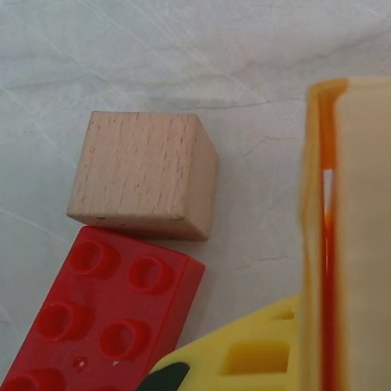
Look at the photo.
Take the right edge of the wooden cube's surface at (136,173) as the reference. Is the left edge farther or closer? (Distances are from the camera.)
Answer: farther
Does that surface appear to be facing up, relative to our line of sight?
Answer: yes
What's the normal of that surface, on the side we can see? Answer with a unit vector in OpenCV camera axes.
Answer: x=-0.23, y=-0.29, z=-0.93
